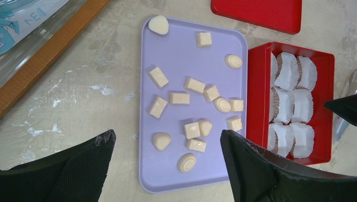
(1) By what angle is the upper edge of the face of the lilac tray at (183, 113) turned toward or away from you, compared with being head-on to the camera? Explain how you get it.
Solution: Normal (right, down, forward): (0.35, 0.01, -0.94)
Result: toward by 4°
